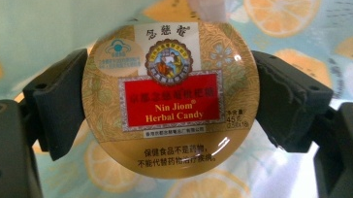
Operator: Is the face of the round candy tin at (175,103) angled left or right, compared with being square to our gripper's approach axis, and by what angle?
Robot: 1° right
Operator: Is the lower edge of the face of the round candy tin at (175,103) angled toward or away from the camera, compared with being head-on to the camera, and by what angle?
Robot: 9° away from the camera
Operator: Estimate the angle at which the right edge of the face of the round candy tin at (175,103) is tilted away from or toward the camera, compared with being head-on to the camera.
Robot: 7° away from the camera
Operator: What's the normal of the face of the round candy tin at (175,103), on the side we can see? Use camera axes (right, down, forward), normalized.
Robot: (0.13, 0.13, -0.98)
